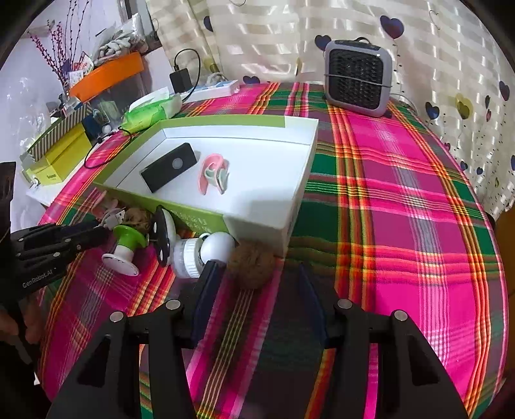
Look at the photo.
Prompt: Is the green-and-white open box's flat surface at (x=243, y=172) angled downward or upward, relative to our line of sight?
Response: Up

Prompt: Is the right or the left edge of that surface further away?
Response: Left

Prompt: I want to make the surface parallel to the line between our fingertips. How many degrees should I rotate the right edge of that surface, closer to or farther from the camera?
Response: Turn it farther from the camera by 7 degrees

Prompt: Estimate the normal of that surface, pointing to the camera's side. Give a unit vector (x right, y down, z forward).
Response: (-0.12, -0.64, -0.76)

